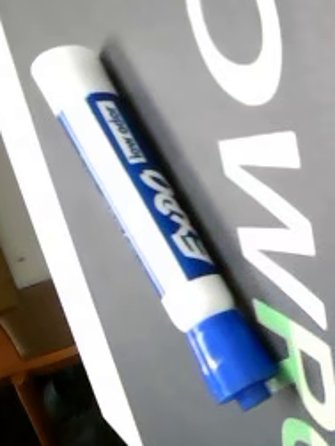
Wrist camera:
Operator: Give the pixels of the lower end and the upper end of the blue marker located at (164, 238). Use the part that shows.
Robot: (257, 404) and (58, 47)
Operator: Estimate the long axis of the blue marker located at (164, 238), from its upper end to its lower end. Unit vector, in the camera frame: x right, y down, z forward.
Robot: x=0.41, y=0.85, z=-0.33
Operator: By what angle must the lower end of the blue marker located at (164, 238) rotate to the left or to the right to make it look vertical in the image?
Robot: Turn it left by 29 degrees.
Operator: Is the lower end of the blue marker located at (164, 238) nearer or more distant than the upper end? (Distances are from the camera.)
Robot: Nearer.
